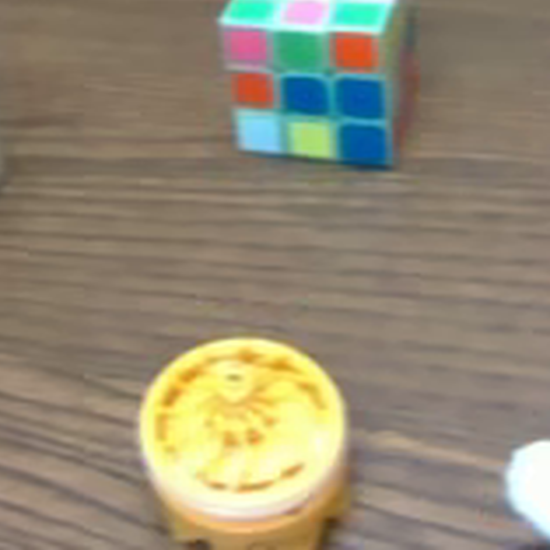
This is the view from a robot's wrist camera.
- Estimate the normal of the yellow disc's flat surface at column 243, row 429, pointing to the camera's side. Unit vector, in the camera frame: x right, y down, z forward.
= [-0.07, -0.73, -0.68]
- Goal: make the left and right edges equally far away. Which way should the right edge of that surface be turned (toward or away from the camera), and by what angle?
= Turn it 6° away from the camera.
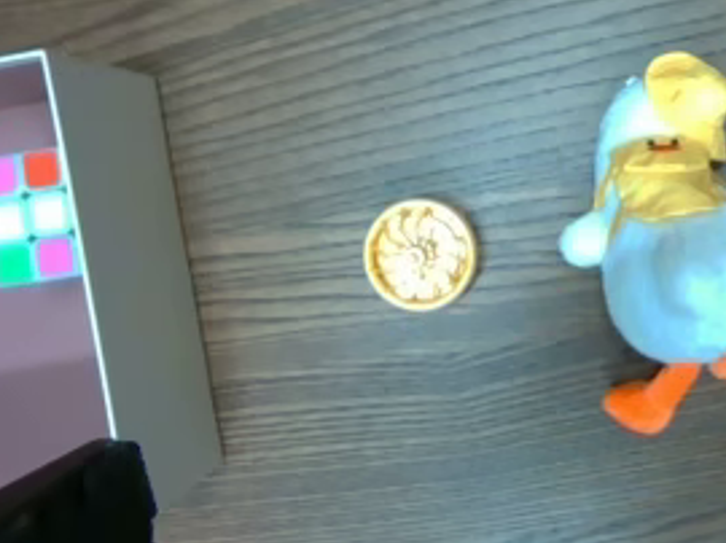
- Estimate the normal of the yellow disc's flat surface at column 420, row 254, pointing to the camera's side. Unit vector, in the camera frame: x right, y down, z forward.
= [-0.25, 0.10, -0.96]
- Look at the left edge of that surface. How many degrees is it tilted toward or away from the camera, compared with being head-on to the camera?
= 11° away.
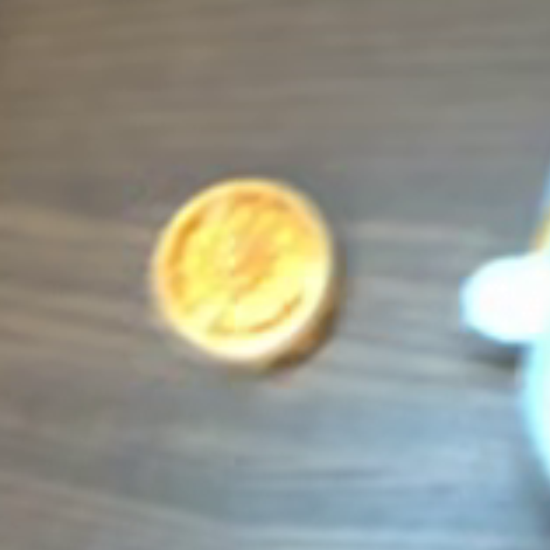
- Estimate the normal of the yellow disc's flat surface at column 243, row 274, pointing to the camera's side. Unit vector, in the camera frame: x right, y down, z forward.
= [-0.20, -0.28, -0.94]
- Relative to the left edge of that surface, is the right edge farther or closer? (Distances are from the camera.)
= Closer.
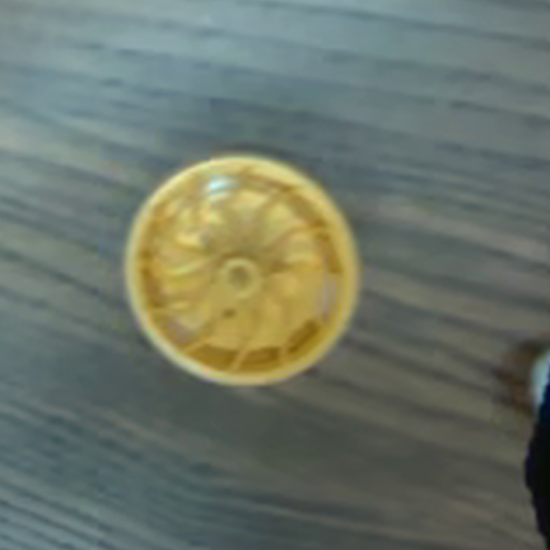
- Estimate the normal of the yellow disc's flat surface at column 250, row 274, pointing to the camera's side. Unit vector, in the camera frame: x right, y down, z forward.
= [0.04, 0.13, -0.99]
